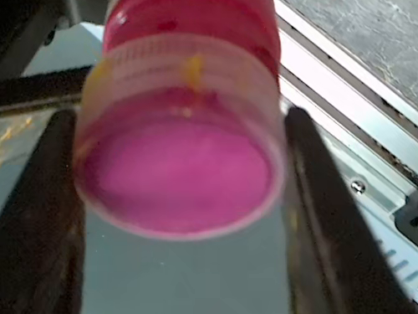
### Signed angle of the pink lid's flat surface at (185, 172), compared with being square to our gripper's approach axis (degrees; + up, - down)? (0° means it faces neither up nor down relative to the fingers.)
-2

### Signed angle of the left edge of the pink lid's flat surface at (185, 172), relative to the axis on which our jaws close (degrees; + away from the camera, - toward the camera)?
0

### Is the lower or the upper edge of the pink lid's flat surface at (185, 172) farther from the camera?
The lower edge

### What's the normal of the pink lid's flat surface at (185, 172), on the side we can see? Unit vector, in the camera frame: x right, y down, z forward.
x=0.02, y=0.84, z=-0.55

